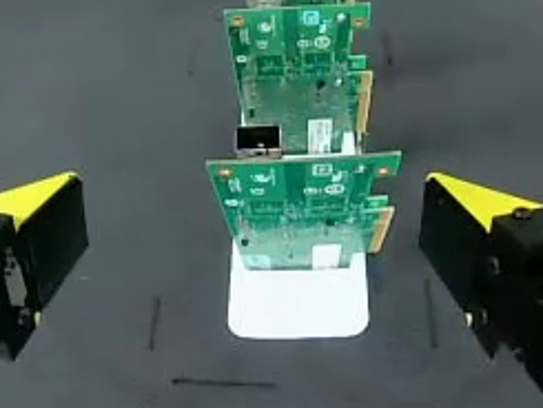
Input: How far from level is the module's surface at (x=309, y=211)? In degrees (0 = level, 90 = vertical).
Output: 89 deg
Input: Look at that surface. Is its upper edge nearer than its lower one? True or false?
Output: true
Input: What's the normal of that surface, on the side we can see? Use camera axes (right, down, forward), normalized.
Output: (-0.01, 0.91, -0.41)
